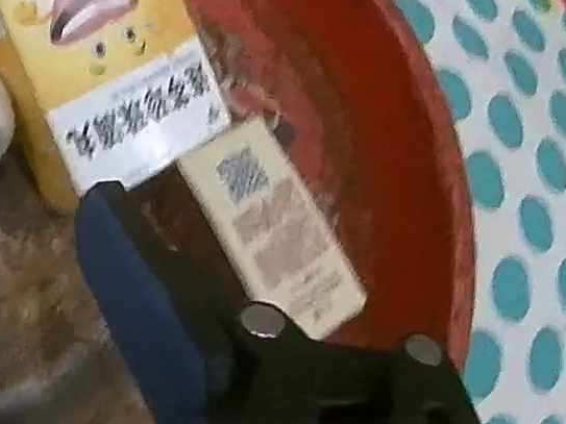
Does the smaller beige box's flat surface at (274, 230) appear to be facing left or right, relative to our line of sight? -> Right
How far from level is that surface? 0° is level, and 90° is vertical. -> 3°
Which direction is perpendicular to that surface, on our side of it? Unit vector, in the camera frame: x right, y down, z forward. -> (0.39, -0.35, -0.85)
